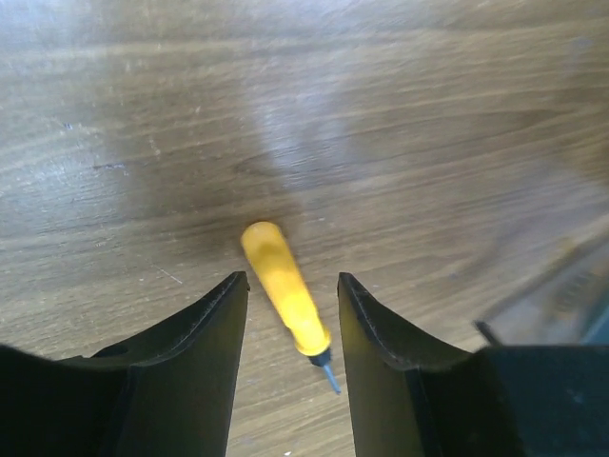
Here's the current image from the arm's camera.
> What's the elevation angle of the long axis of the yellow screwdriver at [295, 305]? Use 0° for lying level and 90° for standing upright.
4°.
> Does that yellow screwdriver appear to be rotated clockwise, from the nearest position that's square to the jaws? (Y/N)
N
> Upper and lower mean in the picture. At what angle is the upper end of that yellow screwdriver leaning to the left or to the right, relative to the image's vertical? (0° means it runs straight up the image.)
To the left by 27°.
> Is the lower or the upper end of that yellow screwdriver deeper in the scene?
The lower end.
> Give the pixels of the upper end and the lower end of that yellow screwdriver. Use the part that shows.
[254, 223] and [339, 393]
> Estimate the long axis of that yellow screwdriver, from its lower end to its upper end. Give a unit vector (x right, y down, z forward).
x=-0.30, y=-0.75, z=-0.59
